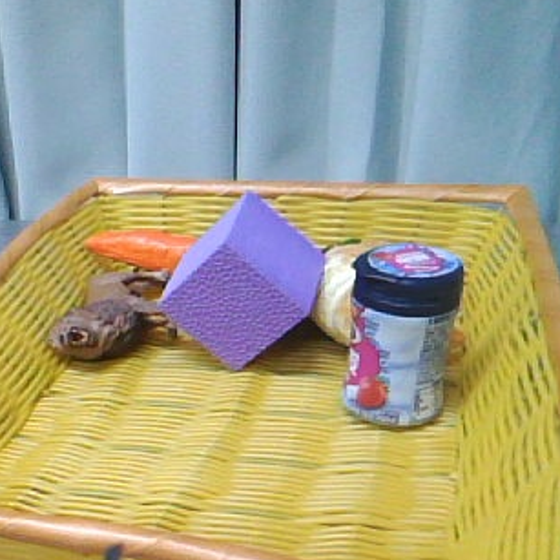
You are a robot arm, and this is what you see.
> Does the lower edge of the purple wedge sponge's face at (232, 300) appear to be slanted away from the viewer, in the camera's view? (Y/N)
Y
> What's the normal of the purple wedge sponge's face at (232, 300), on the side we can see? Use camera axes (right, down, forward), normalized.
[-0.09, 0.53, -0.84]
